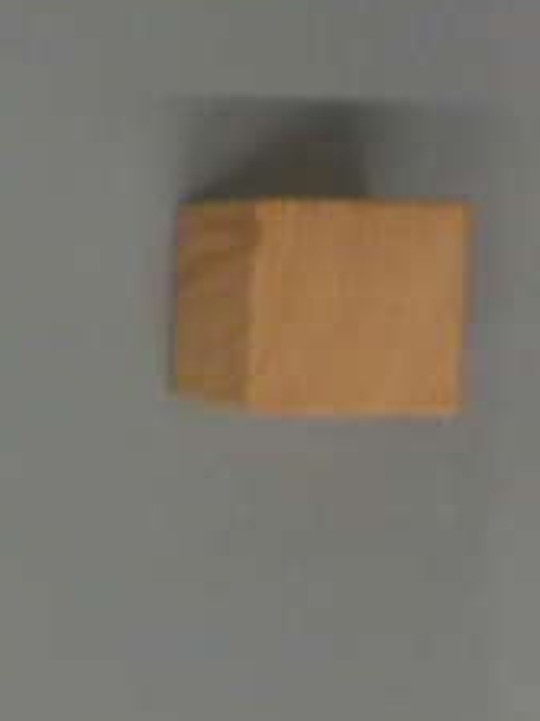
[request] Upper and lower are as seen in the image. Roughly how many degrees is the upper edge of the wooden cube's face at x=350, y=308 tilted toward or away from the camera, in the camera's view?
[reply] 3° toward the camera
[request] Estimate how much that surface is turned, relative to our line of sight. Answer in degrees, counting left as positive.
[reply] -25
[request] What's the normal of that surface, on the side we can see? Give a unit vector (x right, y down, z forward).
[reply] (0.39, 0.07, -0.92)
